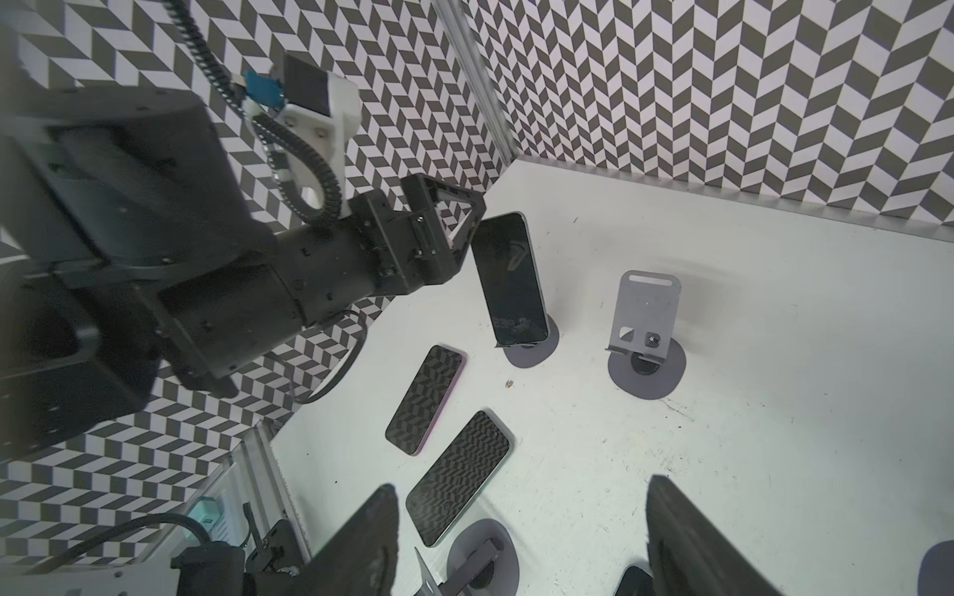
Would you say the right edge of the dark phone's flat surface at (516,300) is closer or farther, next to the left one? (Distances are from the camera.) closer
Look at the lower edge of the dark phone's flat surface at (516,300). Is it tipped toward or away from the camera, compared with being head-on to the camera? away
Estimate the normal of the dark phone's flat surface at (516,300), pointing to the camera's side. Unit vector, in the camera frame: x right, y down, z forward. [-0.32, 0.31, -0.90]
